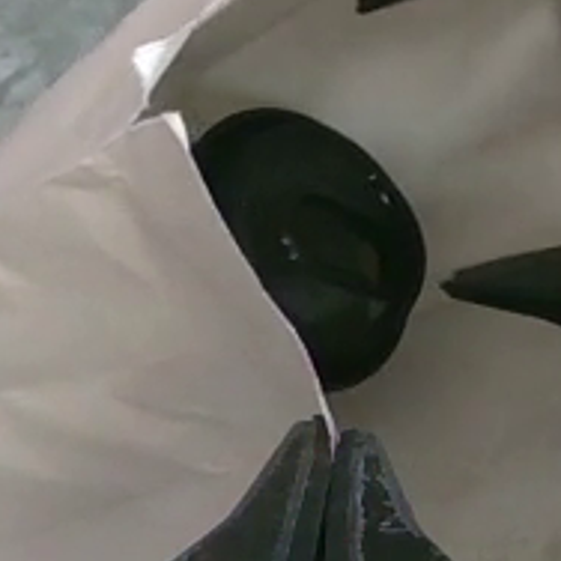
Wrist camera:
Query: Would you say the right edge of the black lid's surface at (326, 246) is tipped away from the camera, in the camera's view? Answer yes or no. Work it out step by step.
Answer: Normal (right, down, forward): [0.41, -0.21, -0.89]
Result: yes
